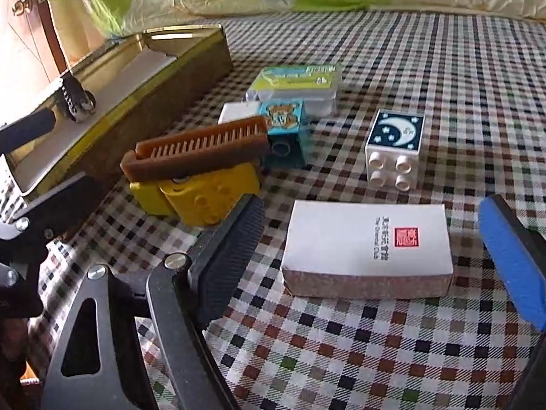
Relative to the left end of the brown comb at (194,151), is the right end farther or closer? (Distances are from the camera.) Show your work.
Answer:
Ends: right (268,133); left (121,170)
Axis, left to right (right, down, forward): [0.96, -0.26, -0.10]
Result: Closer.
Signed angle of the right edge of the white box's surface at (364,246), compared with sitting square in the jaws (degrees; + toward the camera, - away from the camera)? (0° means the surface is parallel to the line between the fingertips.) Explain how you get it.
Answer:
Normal (right, down, forward): [-0.27, -0.62, -0.74]
Line between the fingertips: [0.95, 0.05, -0.30]
Result: 3
